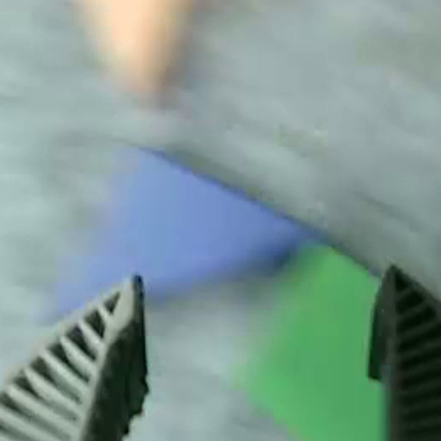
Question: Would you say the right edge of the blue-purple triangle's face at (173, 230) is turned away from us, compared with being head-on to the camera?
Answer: No

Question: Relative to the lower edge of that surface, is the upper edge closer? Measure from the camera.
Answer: No

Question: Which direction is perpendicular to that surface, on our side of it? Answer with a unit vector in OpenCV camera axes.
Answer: (-0.32, -0.19, -0.93)

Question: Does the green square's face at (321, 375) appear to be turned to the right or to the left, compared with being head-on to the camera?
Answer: Left

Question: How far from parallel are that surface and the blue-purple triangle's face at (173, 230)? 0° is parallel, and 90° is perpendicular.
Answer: 2°

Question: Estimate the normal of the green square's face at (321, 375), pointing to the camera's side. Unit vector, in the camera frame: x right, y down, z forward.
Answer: (-0.33, -0.17, -0.93)

